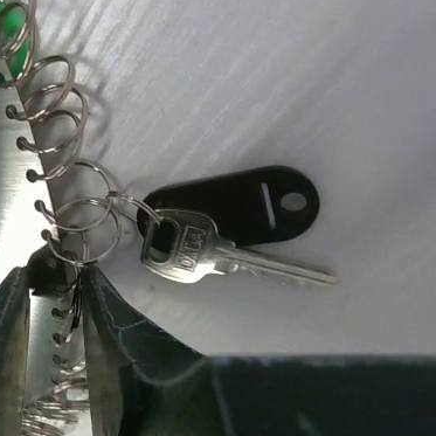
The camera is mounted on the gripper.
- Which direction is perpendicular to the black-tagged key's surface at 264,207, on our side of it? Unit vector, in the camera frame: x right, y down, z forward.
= (-0.09, 0.31, -0.95)
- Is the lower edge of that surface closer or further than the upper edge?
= Further
